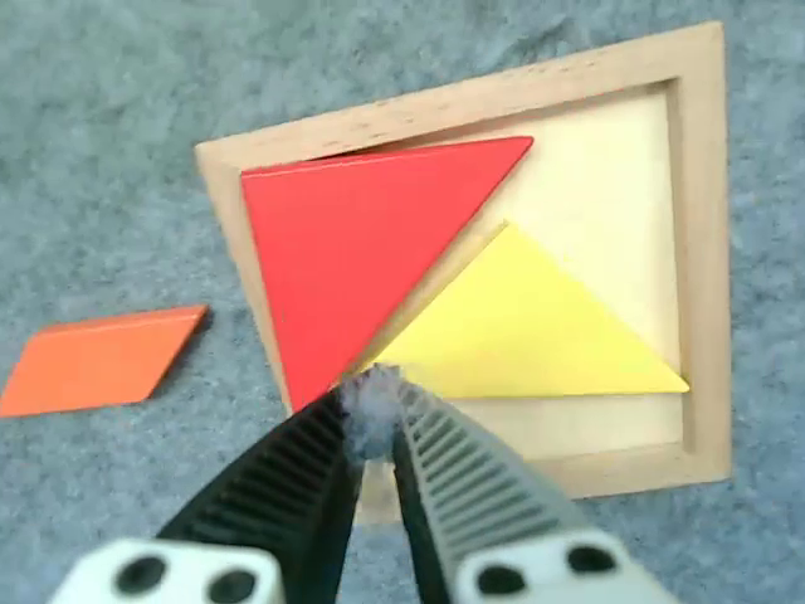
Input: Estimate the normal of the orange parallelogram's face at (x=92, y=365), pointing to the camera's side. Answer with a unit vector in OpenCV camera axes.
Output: (-0.01, 0.36, -0.93)
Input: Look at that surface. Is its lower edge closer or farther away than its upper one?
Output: farther away
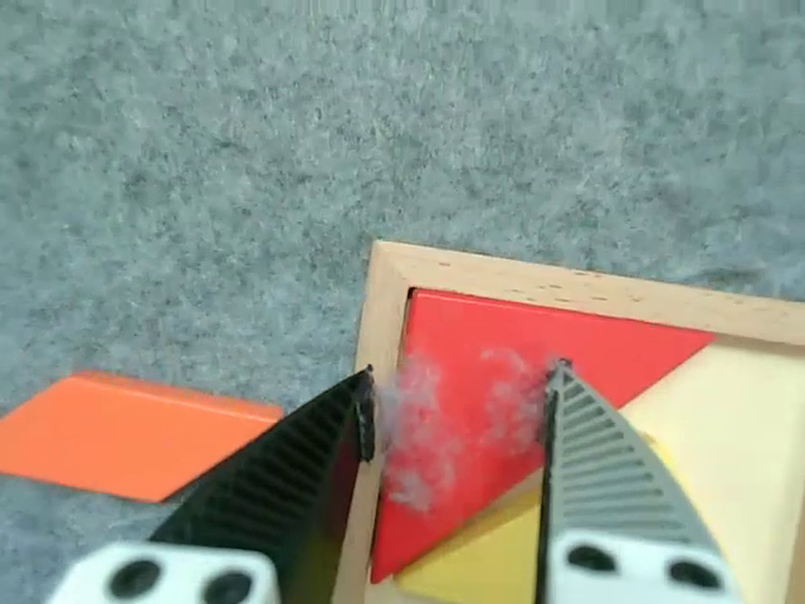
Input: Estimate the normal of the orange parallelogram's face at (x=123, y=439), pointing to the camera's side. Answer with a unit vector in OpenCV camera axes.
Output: (0.03, 0.05, -1.00)
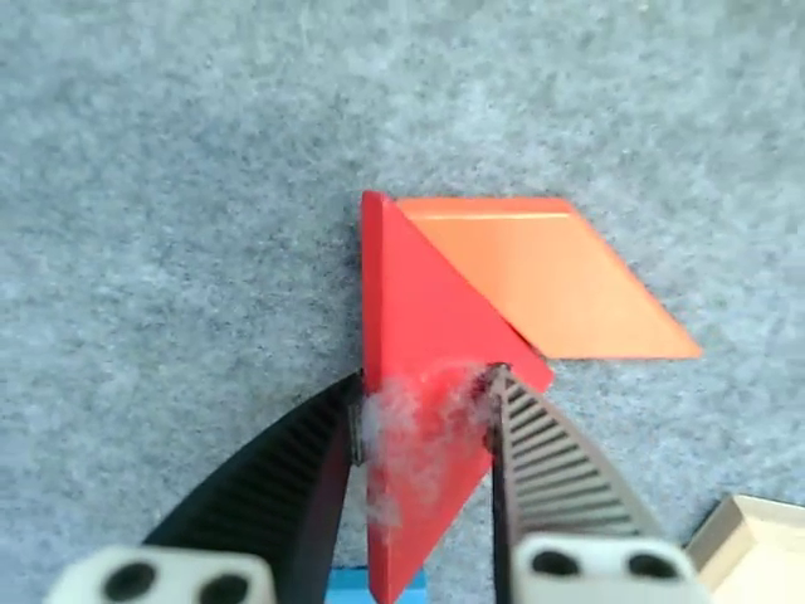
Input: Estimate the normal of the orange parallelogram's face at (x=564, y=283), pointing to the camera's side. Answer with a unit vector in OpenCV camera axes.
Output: (-0.08, 0.55, -0.83)
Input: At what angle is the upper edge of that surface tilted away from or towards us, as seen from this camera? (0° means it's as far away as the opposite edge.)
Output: 32 degrees towards us
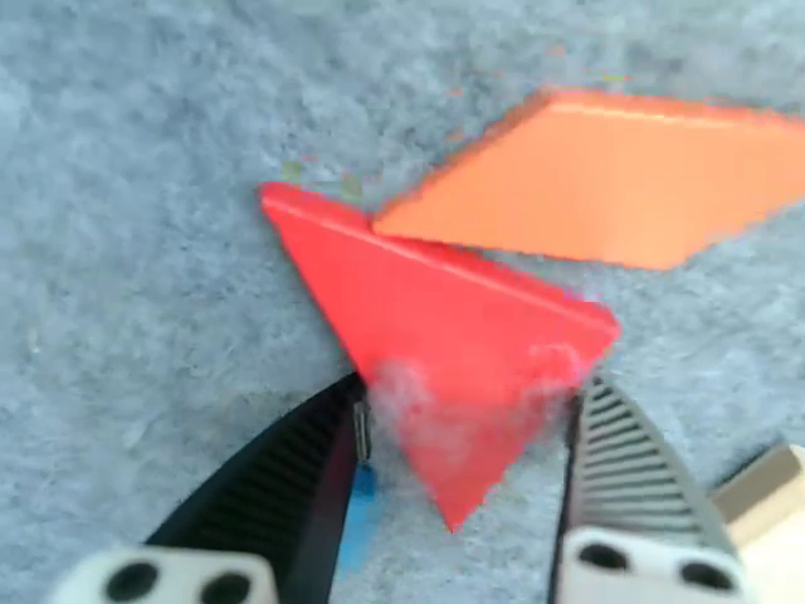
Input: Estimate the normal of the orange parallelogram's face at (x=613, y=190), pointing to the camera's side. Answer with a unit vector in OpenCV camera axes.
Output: (-0.09, 0.65, -0.76)
